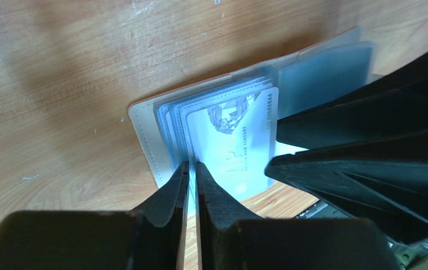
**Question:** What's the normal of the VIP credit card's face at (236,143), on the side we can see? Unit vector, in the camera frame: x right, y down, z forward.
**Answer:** x=0.40, y=0.47, z=-0.79

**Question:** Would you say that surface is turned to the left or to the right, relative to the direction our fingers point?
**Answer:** Right

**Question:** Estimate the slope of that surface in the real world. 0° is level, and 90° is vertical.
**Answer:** 9 degrees

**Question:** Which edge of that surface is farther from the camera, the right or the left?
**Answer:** Right

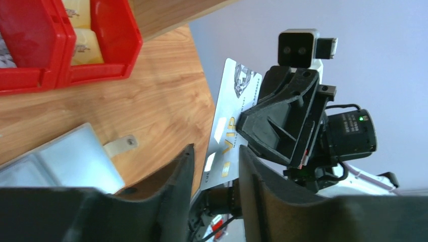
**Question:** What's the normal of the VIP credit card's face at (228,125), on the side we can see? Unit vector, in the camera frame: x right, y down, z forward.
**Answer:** x=0.77, y=0.22, z=-0.60

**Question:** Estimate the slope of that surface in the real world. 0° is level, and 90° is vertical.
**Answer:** 28 degrees

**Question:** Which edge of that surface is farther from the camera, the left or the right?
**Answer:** Right

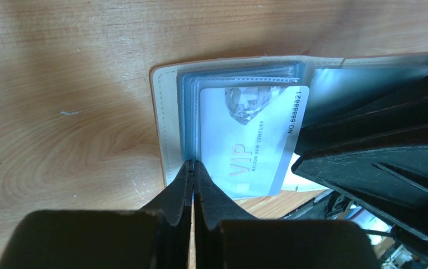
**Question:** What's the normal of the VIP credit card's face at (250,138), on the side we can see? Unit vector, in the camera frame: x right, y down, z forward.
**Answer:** x=0.10, y=0.55, z=-0.83

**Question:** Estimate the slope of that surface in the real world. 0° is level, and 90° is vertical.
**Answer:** 30 degrees

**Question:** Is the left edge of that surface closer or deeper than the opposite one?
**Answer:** Closer

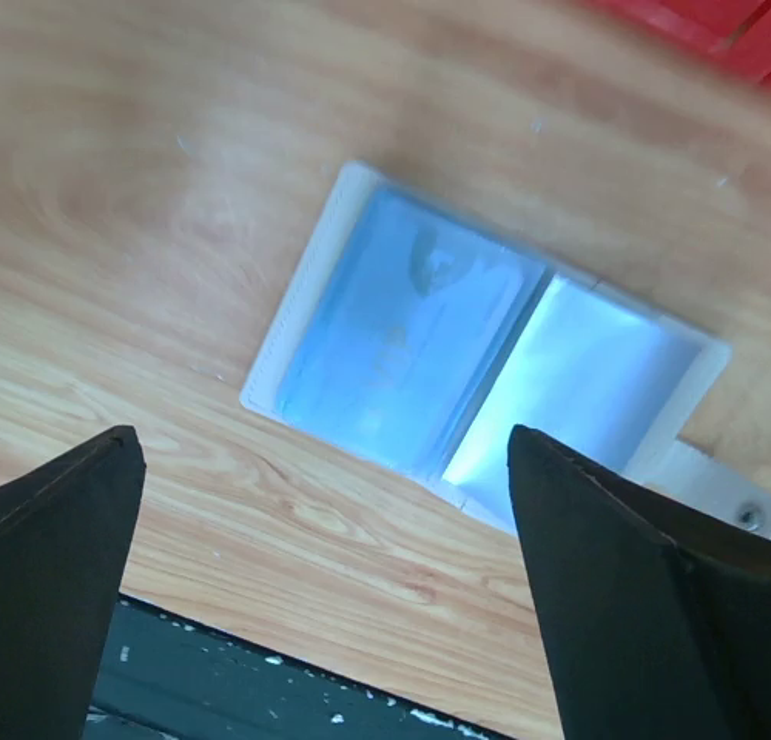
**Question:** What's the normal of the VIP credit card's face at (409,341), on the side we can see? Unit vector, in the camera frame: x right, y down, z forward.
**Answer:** x=0.02, y=0.32, z=-0.95

